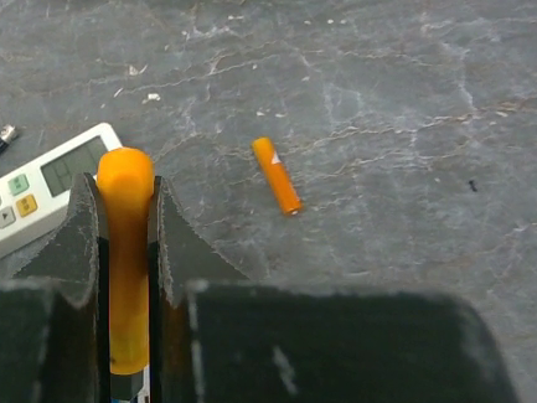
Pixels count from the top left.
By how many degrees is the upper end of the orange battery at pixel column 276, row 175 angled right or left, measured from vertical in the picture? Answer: Left by 26°
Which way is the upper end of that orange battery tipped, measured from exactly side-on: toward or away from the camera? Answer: Away
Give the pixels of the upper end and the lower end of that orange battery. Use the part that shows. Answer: column 258, row 138 and column 295, row 213
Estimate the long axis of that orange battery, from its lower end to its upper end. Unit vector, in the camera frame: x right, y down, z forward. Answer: x=-0.39, y=-0.87, z=0.31
